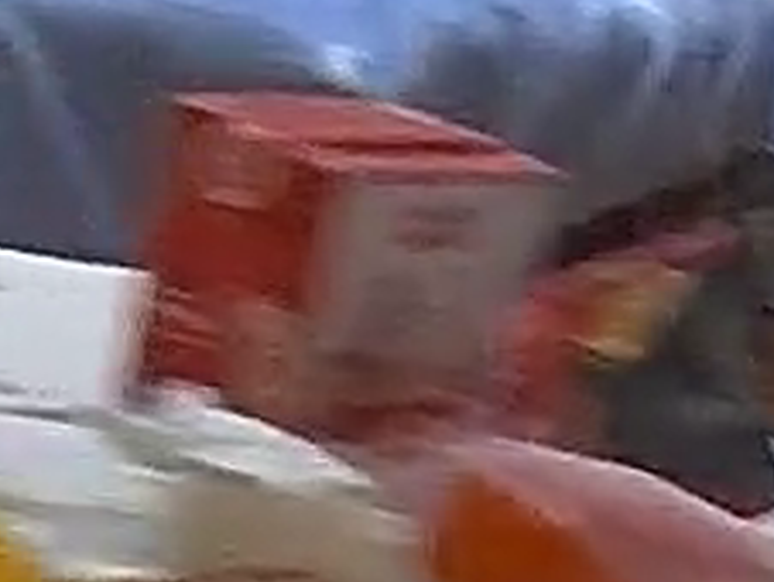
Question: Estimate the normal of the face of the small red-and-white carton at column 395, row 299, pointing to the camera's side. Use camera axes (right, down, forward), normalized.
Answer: (0.72, 0.33, -0.61)

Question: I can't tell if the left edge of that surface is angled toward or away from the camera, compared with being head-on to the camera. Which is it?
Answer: toward the camera

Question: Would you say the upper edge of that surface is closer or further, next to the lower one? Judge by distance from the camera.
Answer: closer

